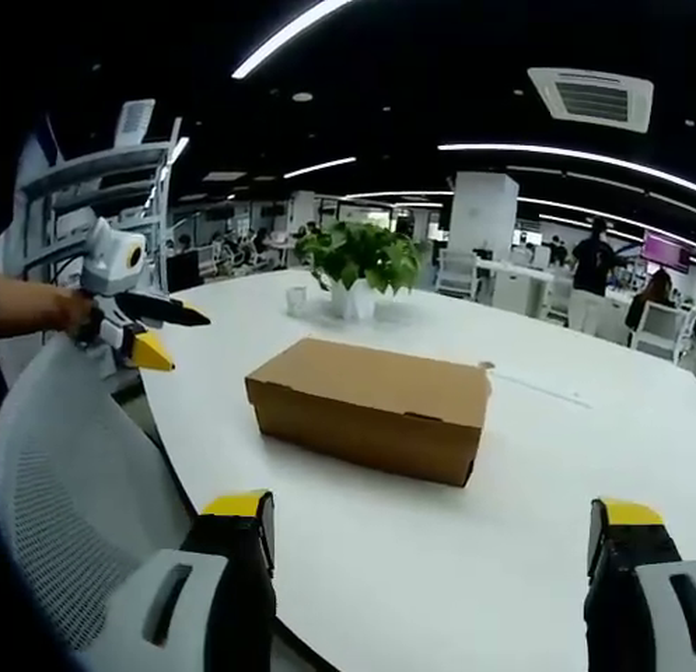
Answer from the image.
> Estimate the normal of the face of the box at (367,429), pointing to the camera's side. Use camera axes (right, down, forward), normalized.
x=-0.44, y=0.34, z=-0.83
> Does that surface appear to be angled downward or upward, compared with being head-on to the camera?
downward
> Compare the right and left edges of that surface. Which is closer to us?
the right edge
